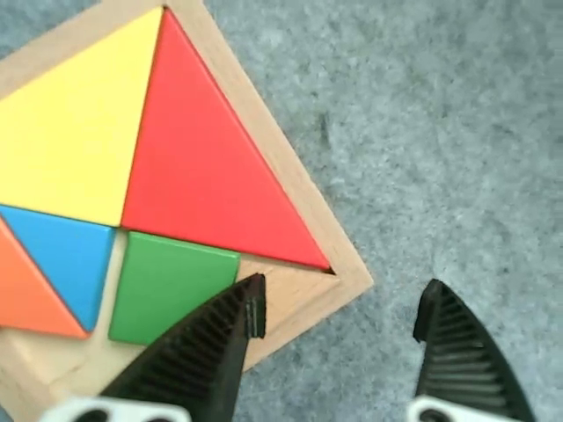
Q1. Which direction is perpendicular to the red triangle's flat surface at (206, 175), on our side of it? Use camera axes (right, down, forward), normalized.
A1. x=0.13, y=0.07, z=-0.99

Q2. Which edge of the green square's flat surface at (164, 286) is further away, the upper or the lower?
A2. Lower.

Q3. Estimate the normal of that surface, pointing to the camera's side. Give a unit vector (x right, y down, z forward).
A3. x=0.11, y=0.07, z=-0.99

